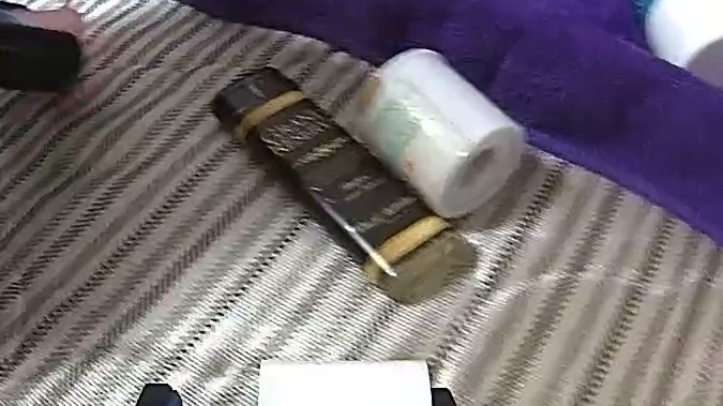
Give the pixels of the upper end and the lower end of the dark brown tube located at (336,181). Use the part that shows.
(233,77) and (437,286)
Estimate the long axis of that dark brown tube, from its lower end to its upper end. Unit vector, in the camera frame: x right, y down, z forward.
[-0.60, -0.61, 0.52]
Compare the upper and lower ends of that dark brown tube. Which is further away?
upper
